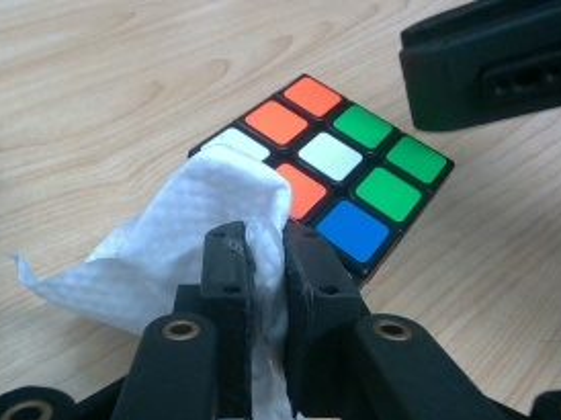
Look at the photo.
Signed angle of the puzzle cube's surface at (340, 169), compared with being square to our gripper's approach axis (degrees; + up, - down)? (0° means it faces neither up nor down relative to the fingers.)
45
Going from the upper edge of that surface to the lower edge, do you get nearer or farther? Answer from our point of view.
nearer
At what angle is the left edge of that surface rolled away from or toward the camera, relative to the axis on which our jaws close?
3° toward the camera
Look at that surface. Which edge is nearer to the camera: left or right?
the left edge
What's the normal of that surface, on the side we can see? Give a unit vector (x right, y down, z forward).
(0.17, -0.54, -0.83)
